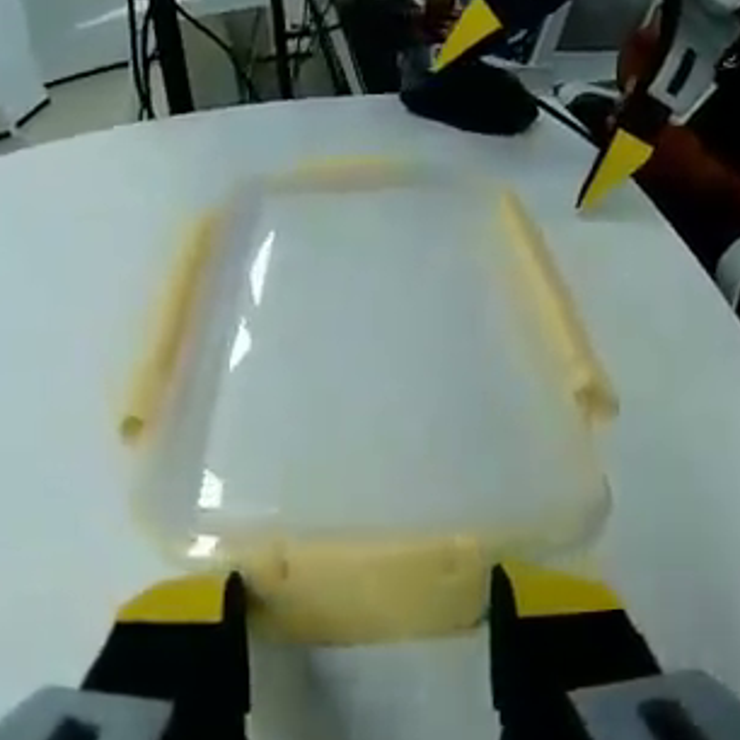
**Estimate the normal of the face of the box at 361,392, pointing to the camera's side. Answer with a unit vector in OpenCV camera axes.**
[-0.04, -0.66, -0.75]

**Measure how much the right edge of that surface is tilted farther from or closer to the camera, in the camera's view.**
4 degrees closer to the camera

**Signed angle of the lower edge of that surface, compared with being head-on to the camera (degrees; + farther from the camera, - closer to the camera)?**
-39

